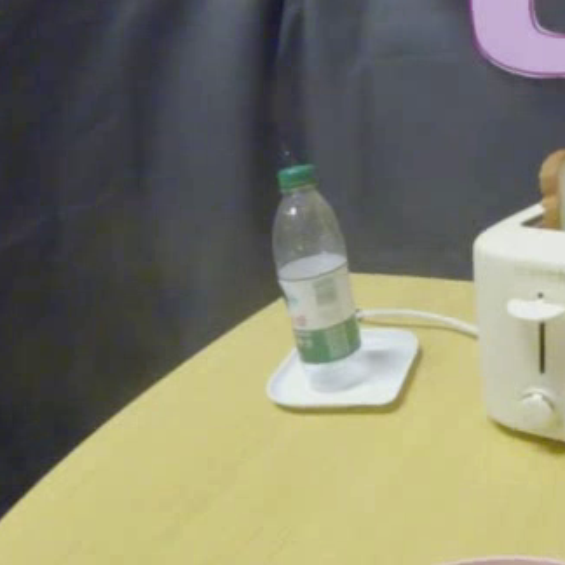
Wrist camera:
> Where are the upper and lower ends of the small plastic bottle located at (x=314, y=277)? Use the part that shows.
(x=295, y=165) and (x=344, y=388)
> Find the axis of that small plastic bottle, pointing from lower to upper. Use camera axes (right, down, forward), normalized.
[-0.24, -0.94, -0.23]
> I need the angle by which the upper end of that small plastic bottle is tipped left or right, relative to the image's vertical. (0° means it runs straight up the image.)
12 degrees left
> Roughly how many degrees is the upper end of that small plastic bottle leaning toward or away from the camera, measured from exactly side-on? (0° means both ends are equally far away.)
14 degrees toward
